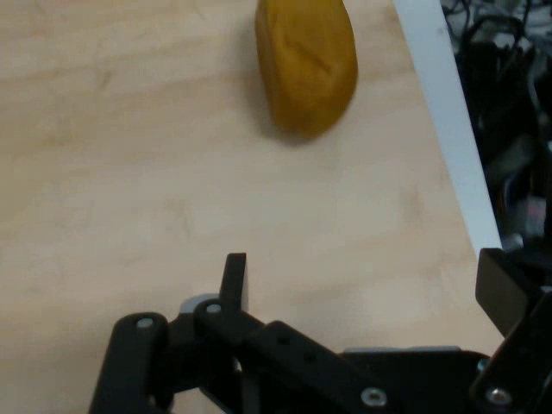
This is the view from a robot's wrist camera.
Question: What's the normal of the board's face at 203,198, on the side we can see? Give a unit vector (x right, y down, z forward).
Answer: x=0.04, y=-0.28, z=-0.96

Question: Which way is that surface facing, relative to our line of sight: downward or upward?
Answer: up

